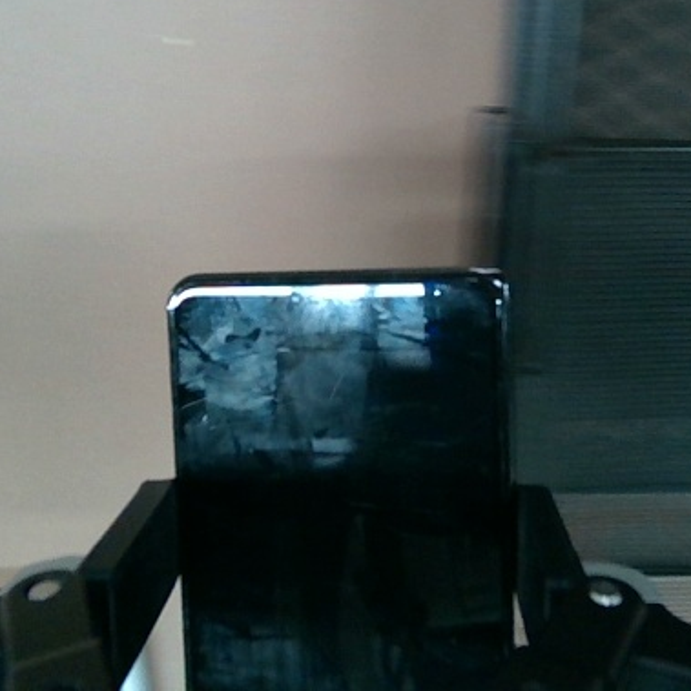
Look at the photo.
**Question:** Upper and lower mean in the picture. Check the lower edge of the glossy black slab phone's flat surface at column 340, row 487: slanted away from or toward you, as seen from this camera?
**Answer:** away

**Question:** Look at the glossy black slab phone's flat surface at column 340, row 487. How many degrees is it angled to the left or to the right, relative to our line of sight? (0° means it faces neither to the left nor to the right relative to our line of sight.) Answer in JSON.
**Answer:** {"direction": "left", "degrees": 8}

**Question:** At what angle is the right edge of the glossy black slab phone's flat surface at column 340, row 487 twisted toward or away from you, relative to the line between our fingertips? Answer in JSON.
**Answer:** {"direction": "toward", "degrees": 4}

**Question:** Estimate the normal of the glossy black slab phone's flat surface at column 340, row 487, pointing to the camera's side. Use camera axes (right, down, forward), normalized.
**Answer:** x=-0.13, y=0.16, z=-0.98

